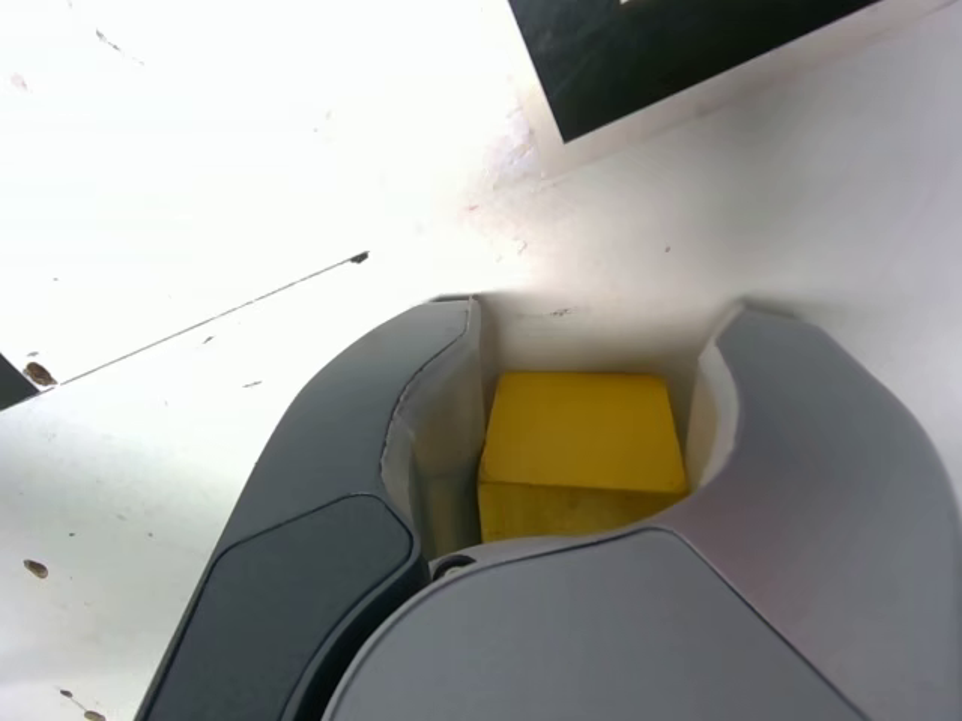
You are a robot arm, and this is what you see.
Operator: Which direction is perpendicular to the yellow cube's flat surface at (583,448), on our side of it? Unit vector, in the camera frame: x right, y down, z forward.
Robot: x=-0.06, y=-0.78, z=-0.62
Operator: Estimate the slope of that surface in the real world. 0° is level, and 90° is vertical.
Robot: 83°.
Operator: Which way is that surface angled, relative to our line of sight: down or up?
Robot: Up.
